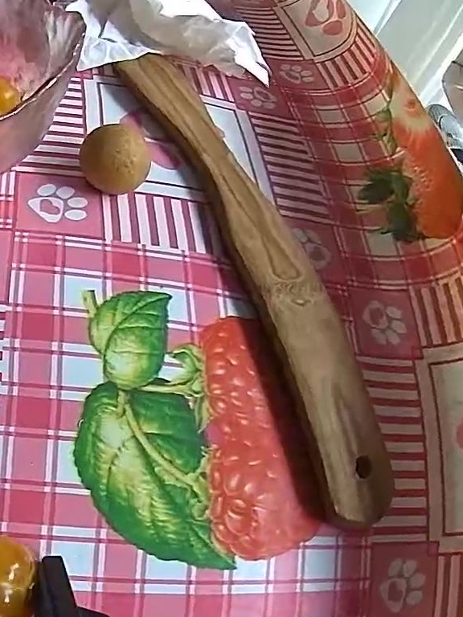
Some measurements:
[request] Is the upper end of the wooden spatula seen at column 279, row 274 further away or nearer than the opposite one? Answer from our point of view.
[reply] Further away.
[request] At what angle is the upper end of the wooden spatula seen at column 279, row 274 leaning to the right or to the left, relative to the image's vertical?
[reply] To the left by 26 degrees.
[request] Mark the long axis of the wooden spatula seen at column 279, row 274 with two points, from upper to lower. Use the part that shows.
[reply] column 133, row 52 and column 368, row 525
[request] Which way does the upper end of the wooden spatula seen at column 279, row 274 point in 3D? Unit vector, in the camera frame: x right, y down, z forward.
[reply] [-0.38, -0.87, 0.31]
